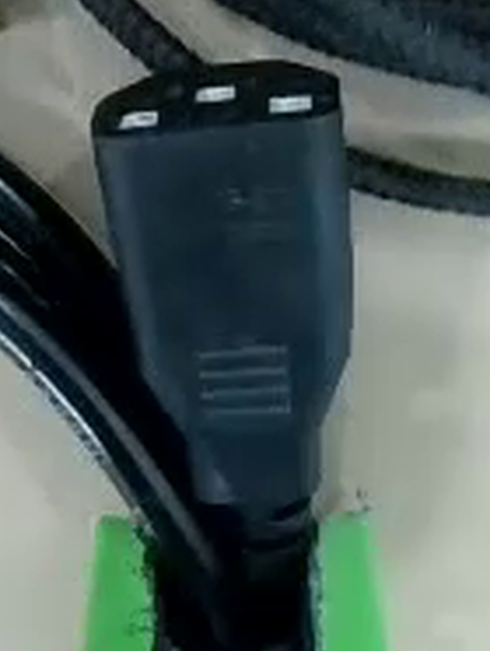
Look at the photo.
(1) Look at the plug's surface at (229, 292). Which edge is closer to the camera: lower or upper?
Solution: Upper
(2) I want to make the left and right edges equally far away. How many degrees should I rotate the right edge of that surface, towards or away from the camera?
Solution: Turn it 1° away from the camera
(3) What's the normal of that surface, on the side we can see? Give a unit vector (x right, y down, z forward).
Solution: [-0.01, 0.49, -0.87]
